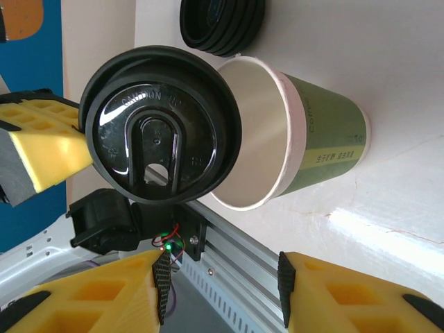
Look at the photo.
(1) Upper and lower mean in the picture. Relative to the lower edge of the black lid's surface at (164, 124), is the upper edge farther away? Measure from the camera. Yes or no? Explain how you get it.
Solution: Normal (right, down, forward): (0.00, 0.41, -0.91)
Result: no
